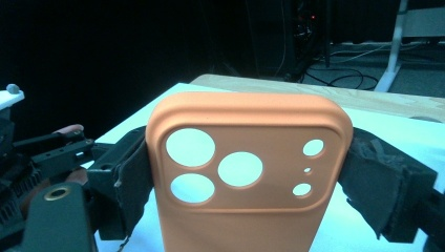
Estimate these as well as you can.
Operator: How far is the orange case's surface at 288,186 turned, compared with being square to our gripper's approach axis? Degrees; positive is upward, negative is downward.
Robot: -8
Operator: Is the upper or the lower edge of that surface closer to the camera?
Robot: upper
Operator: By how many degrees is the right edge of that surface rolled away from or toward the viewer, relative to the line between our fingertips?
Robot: 0°
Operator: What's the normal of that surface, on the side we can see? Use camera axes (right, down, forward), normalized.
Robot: [0.00, 0.44, -0.90]
